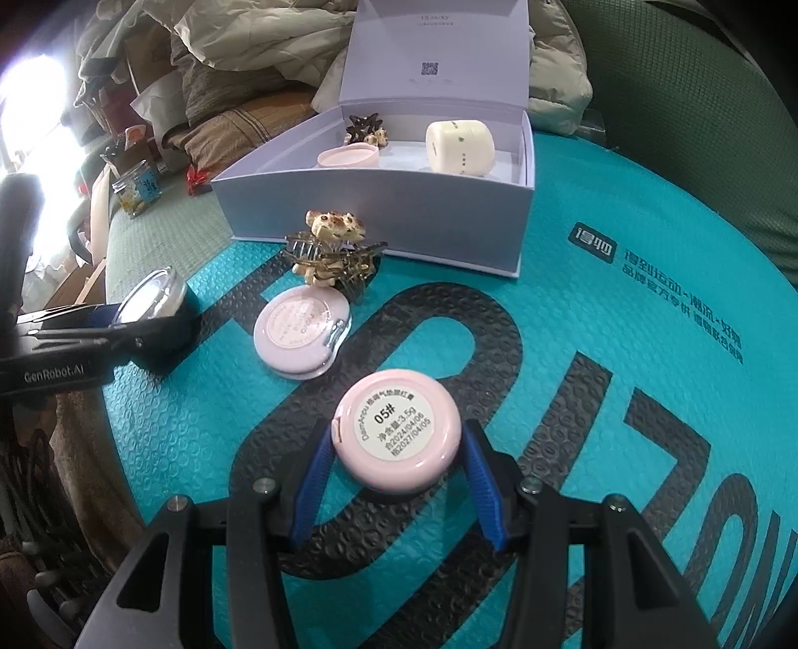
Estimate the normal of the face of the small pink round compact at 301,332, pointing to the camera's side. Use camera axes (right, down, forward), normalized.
[-0.04, -0.59, -0.81]

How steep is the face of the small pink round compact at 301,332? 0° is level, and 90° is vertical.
2°

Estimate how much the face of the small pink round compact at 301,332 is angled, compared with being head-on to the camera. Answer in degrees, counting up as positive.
36

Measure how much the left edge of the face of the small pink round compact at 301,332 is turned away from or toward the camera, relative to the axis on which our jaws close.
away by 3°

